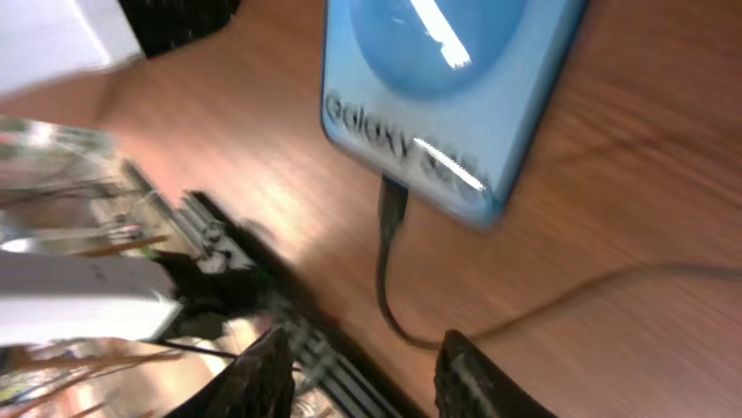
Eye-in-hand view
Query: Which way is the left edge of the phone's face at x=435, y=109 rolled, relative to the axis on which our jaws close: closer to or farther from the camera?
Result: Farther from the camera
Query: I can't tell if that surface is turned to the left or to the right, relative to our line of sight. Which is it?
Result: To the left
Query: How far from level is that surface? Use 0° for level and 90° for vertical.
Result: 24 deg
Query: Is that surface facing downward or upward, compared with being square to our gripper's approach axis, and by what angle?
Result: 0 deg
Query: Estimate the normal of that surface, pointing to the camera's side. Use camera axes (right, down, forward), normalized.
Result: [-0.69, 0.29, -0.66]
